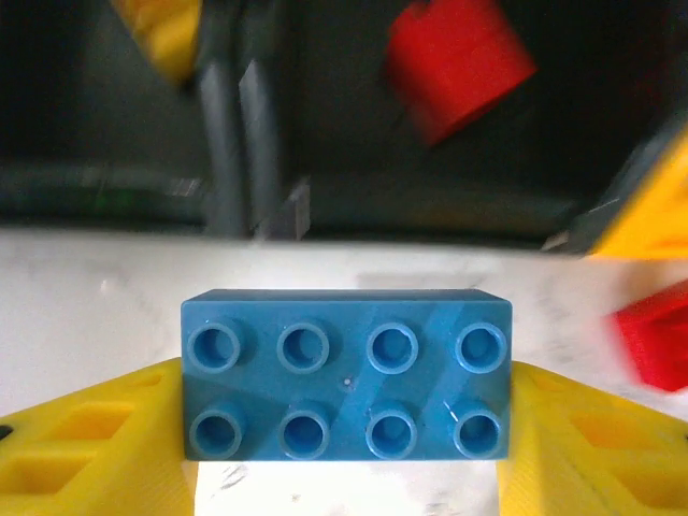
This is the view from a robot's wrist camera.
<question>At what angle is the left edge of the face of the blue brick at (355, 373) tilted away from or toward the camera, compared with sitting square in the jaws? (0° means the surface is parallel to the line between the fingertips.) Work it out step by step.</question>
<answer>Normal (right, down, forward): x=0.00, y=0.03, z=-1.00
Line between the fingertips: x=1.00, y=0.01, z=-0.01
Result: toward the camera by 1°</answer>
